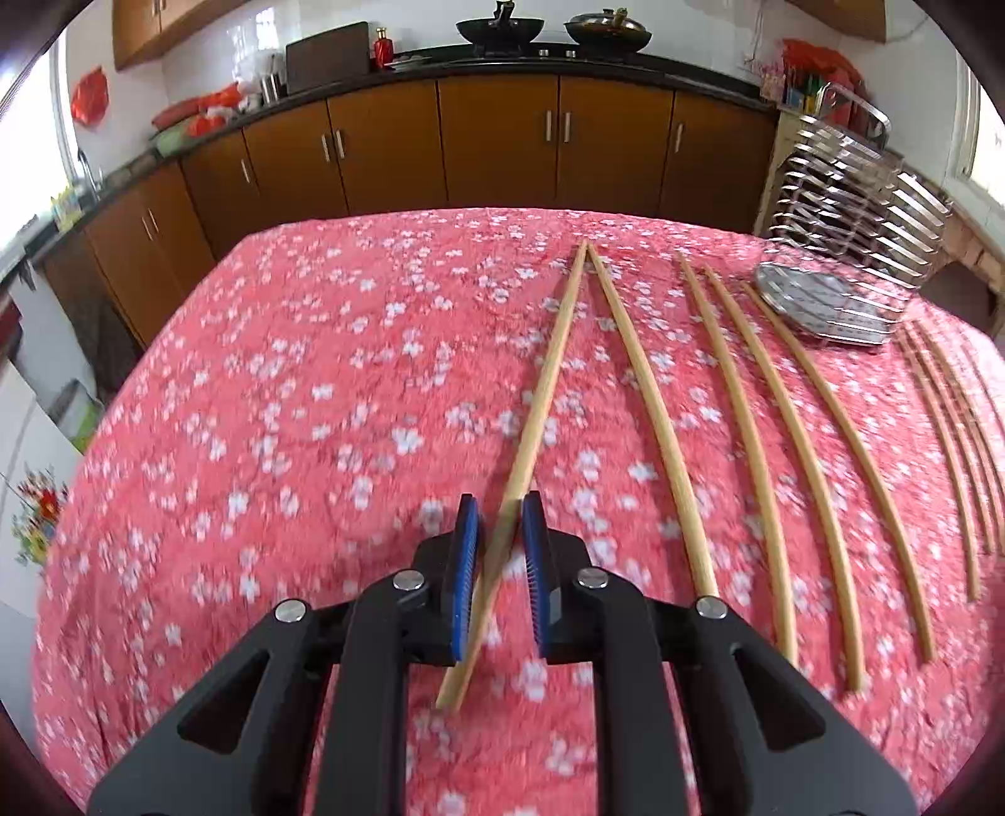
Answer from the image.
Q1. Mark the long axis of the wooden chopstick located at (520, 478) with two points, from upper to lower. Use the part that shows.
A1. (582, 240) and (449, 711)

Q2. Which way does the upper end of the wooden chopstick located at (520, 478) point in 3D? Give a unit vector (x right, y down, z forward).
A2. (0.26, -0.77, 0.59)

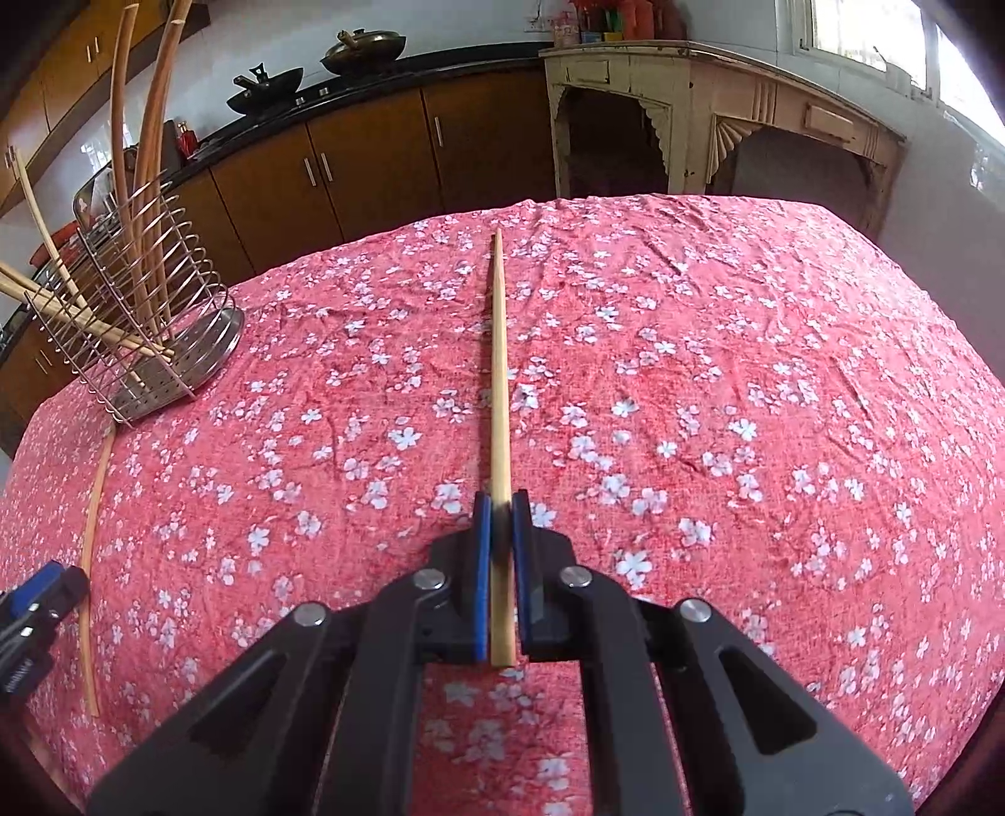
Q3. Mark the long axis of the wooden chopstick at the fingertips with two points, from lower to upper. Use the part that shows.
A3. (502, 666) and (498, 229)

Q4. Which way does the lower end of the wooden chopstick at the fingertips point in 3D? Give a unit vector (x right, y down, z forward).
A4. (0.01, 0.78, -0.63)

